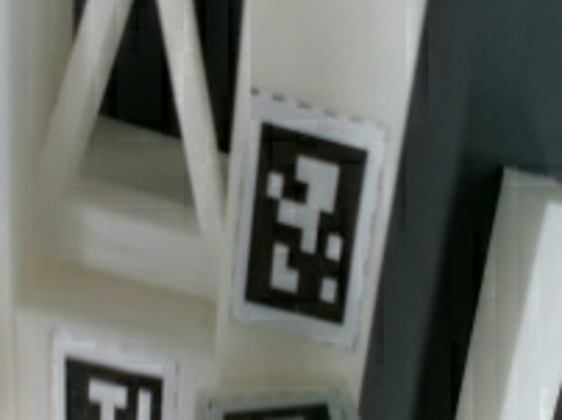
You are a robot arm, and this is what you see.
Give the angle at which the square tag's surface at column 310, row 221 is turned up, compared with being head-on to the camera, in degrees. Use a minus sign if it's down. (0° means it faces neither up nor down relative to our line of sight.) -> -15
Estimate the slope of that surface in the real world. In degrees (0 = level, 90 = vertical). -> 3°
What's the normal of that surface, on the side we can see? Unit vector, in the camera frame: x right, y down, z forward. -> x=0.03, y=0.25, z=-0.97
